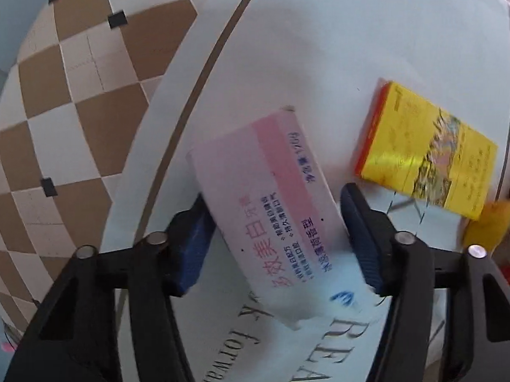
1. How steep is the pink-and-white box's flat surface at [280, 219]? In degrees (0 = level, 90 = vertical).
5 deg
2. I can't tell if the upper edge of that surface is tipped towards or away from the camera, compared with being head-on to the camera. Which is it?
towards
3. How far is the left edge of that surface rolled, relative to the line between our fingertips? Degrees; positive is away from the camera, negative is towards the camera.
0
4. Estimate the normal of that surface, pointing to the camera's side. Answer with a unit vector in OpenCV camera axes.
(-0.07, 0.11, -0.99)
